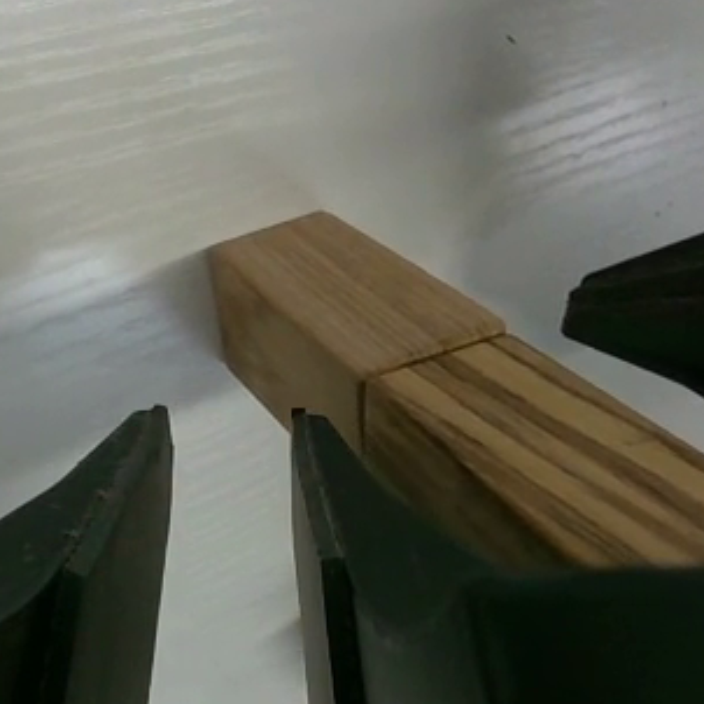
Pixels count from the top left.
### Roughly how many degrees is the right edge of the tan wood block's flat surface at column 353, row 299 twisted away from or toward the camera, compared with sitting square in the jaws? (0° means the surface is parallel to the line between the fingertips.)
5° toward the camera.

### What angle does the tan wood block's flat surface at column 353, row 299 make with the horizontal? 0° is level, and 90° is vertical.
89°.

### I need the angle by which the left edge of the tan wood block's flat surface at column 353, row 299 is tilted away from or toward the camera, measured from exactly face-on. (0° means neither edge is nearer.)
6° away from the camera.

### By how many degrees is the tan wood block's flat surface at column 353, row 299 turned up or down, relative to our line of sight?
61° up.

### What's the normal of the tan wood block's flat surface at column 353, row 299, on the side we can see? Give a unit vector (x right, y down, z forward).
(-0.05, -0.84, -0.54)

